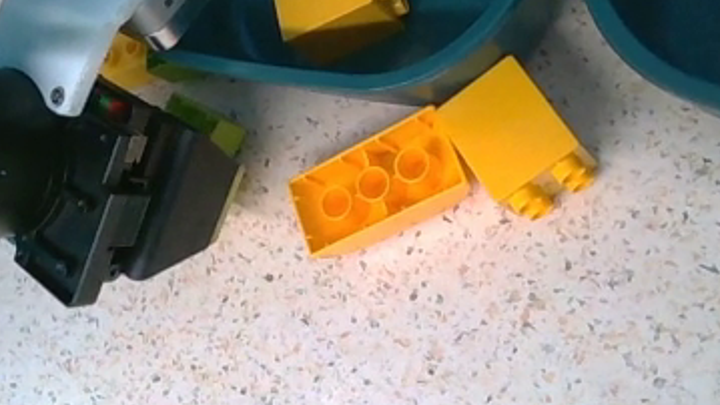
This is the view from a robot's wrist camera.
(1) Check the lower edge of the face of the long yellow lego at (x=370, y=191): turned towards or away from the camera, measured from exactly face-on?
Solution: towards the camera
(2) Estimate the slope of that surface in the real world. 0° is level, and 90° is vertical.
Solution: 3 degrees
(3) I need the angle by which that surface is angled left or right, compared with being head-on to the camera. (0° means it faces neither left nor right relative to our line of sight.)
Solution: left by 23 degrees
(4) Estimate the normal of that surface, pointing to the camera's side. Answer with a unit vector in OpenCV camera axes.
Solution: x=-0.40, y=-0.19, z=-0.90
